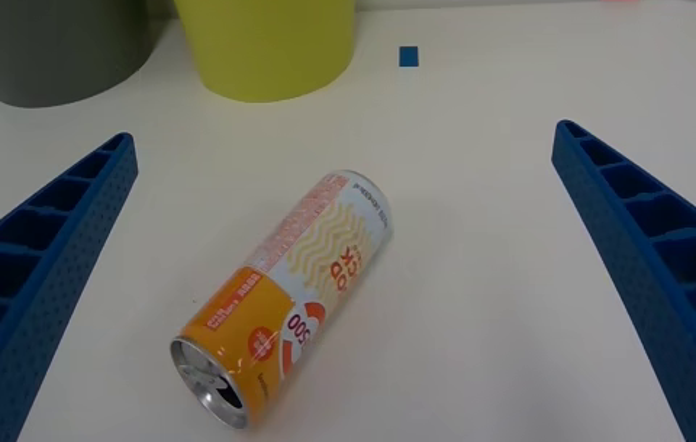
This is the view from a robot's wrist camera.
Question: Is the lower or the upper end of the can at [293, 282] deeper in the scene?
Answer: upper

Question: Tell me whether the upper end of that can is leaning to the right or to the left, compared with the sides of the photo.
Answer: right

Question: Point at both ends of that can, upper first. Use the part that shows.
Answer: [369, 180] and [203, 404]

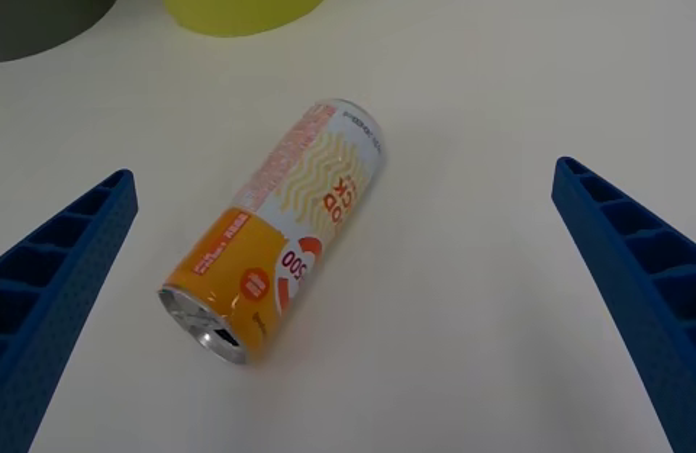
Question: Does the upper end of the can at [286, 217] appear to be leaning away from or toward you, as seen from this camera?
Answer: away

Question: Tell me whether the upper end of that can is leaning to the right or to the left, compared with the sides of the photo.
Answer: right

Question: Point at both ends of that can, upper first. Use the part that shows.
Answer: [361, 108] and [199, 343]

